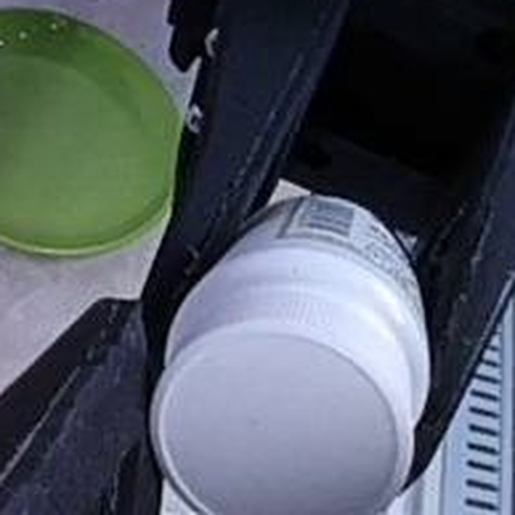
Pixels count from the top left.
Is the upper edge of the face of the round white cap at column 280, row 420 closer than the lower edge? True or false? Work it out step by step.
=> Normal (right, down, forward): [-0.15, 0.22, -0.96]
Result: true
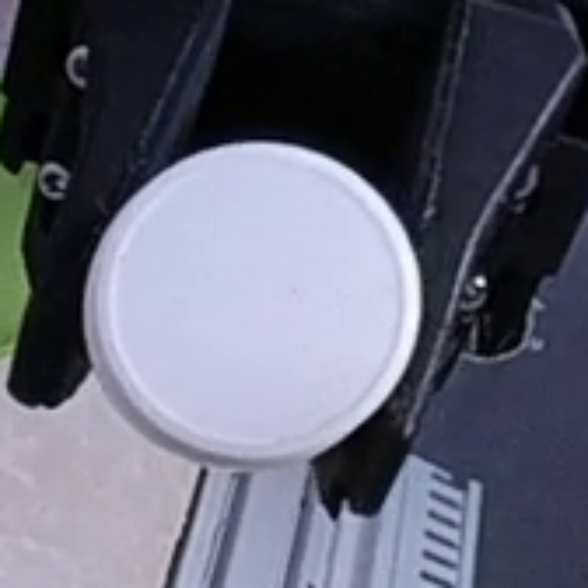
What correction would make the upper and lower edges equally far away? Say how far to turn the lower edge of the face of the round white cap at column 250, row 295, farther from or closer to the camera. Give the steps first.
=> Normal (right, down, forward): [0.07, -0.07, -0.99]
Result: turn it farther from the camera by 4°
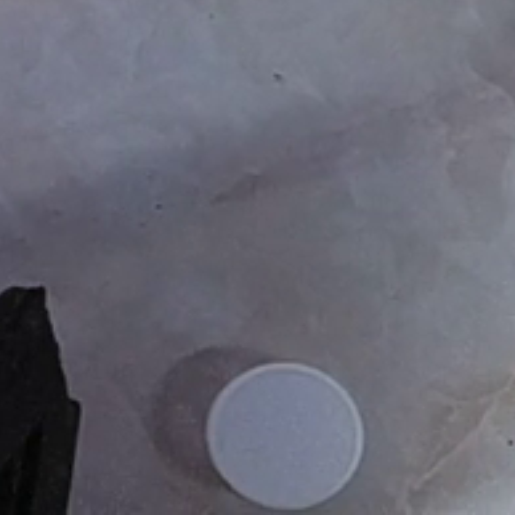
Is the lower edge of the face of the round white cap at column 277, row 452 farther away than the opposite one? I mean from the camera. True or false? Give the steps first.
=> Normal (right, down, forward): [0.05, -0.40, -0.91]
Result: false
